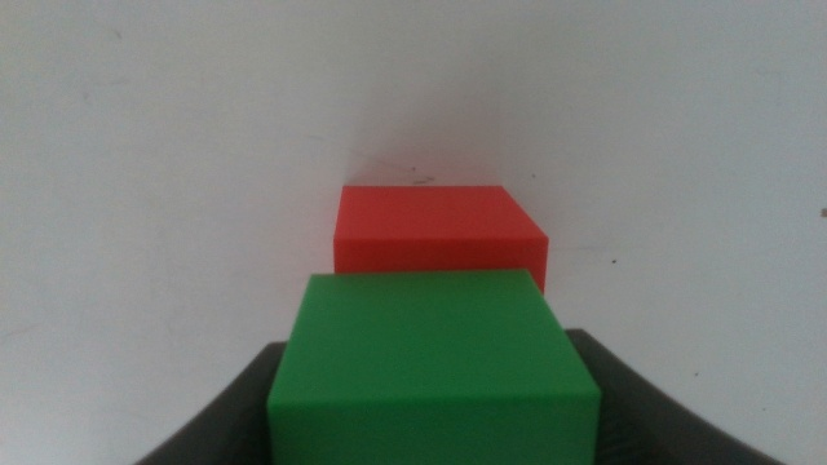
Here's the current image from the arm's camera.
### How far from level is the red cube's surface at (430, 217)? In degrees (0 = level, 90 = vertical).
87 degrees

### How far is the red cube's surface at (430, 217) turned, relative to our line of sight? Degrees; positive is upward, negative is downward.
71

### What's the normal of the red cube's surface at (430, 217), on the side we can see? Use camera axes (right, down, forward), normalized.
(0.05, -0.94, -0.34)

